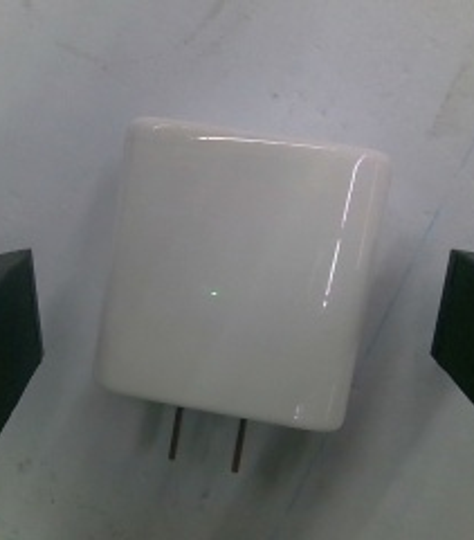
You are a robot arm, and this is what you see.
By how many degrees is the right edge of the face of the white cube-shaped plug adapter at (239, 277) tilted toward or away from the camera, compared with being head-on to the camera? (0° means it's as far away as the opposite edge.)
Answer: 1° toward
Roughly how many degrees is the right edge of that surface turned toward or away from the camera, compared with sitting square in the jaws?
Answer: 6° toward
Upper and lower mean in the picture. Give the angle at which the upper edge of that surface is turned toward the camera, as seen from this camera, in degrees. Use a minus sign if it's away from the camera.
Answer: 5
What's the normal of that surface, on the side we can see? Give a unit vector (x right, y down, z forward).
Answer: [-0.02, 0.07, -1.00]
